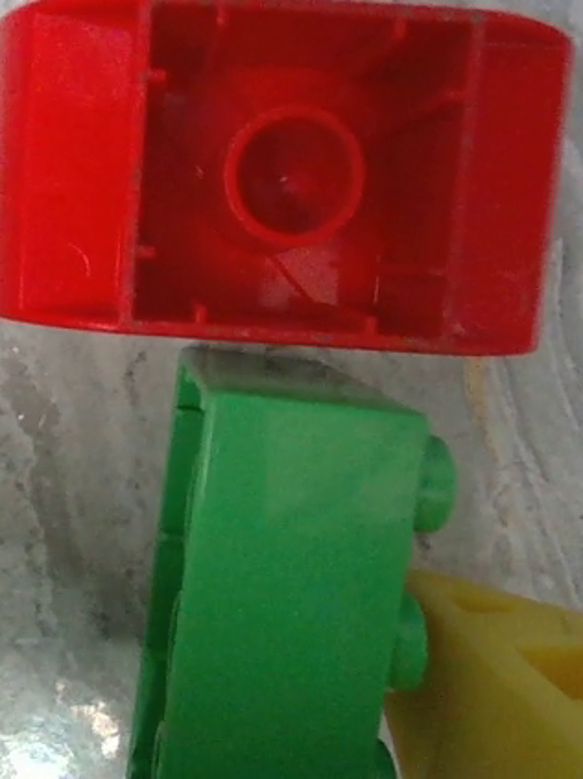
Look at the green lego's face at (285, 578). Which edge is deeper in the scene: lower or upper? the lower edge
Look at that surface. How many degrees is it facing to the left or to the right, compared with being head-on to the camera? 11° to the right
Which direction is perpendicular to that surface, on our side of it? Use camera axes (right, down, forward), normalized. x=0.20, y=0.17, z=-0.96
